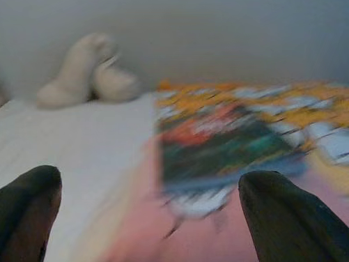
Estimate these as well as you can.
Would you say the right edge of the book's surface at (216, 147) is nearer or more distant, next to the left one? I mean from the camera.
nearer
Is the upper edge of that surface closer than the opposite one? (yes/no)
no
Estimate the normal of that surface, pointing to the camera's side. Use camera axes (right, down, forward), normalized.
[-0.21, -0.90, -0.37]
